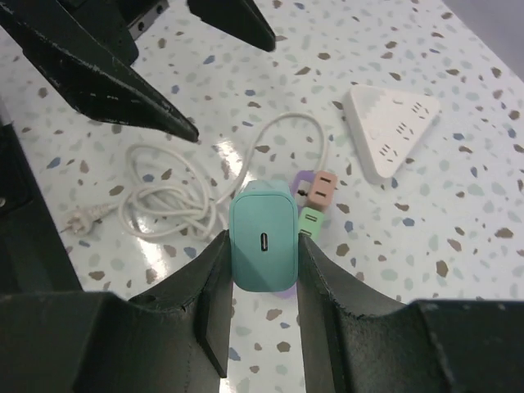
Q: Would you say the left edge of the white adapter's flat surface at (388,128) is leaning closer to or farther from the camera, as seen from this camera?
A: closer
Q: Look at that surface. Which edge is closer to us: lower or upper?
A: lower
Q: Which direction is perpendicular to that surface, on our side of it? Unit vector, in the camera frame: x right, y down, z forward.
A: (0.14, -0.19, -0.97)
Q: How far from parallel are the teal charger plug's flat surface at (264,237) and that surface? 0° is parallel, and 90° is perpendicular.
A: 23°
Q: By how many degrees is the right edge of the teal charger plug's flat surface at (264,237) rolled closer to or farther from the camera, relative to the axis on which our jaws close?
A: closer by 1°
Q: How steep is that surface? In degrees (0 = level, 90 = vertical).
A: 27°
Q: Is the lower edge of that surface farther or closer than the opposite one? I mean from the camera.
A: farther
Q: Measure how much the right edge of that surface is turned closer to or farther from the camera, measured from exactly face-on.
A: closer by 2°
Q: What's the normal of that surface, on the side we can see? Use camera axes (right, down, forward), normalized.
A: (-0.04, 0.16, -0.99)
